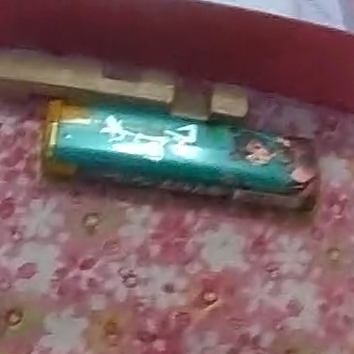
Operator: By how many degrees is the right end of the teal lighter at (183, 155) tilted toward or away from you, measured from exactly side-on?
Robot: away from me by 7 deg
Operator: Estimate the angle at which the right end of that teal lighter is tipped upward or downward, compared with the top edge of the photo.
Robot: downward by 9 deg
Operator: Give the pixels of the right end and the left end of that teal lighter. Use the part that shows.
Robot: (320, 179) and (43, 135)
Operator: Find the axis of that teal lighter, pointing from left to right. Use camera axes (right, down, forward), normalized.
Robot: [0.98, 0.14, 0.11]
